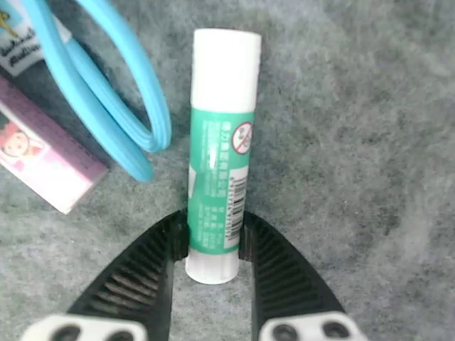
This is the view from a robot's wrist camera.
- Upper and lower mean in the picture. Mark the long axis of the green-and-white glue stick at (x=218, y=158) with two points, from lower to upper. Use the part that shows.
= (x=214, y=284) and (x=222, y=29)
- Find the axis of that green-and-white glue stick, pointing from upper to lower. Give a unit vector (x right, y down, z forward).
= x=-0.04, y=0.97, z=0.25
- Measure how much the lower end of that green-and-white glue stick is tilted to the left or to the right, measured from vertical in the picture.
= to the left by 2 degrees
